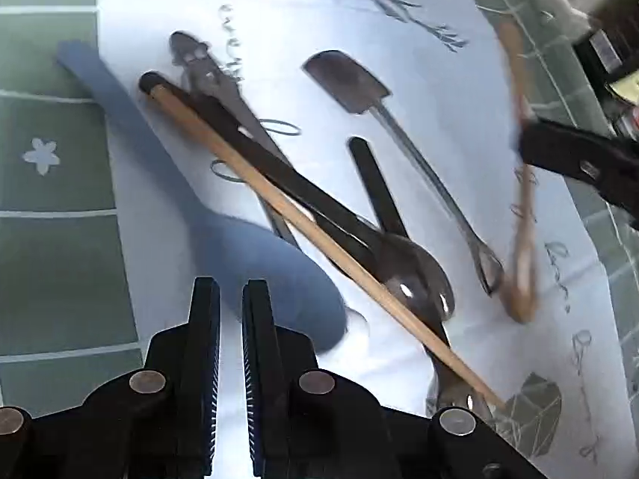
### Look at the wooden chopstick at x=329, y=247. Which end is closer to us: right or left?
Left

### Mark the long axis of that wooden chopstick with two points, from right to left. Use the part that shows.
x=502, y=407 and x=152, y=87

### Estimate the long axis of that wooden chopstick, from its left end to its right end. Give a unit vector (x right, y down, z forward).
(0.73, 0.67, 0.16)

